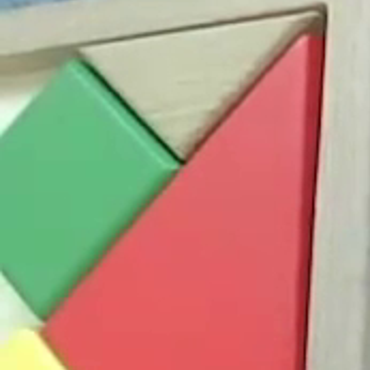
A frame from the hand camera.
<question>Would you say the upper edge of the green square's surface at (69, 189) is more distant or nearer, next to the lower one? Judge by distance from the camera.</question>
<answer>more distant</answer>
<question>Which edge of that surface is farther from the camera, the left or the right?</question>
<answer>left</answer>
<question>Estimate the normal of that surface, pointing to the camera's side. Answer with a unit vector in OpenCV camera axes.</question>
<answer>(-0.61, -0.26, -0.75)</answer>
